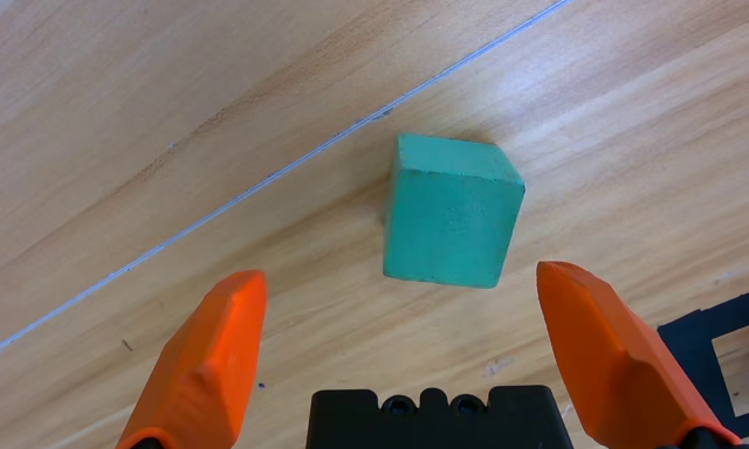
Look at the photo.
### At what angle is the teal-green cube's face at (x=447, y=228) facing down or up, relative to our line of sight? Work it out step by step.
Normal (right, down, forward): x=-0.02, y=0.42, z=-0.91
Result: Down by 25°.

